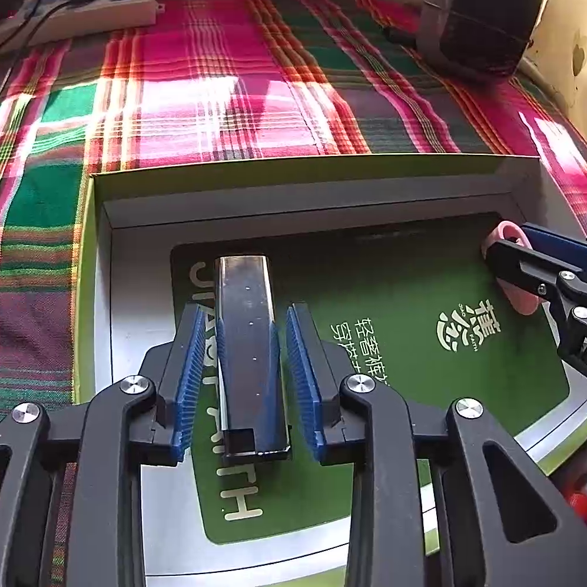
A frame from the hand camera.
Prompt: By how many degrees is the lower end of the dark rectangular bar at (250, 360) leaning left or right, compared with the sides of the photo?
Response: 7 deg right

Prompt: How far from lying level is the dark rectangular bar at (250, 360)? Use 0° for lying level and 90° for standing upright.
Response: 0 deg

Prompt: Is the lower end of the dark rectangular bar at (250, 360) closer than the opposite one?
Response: yes

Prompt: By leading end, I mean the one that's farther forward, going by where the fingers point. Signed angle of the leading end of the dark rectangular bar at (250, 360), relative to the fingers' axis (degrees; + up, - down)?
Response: 40

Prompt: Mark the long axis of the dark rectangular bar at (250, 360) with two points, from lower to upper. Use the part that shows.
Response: (263, 465) and (237, 255)

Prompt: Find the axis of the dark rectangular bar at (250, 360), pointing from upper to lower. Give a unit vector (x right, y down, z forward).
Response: x=0.18, y=0.91, z=-0.38

